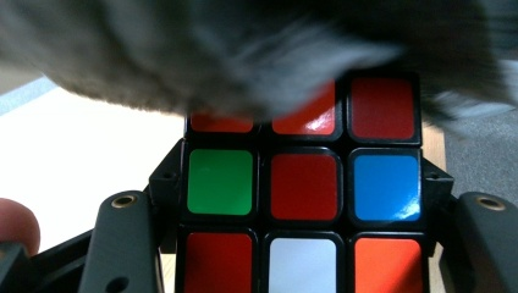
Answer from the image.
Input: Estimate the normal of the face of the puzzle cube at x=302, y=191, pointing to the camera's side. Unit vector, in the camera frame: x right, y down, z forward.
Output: x=-0.05, y=-0.18, z=-0.98
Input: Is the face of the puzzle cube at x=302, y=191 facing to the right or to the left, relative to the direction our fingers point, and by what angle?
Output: to the left by 3°
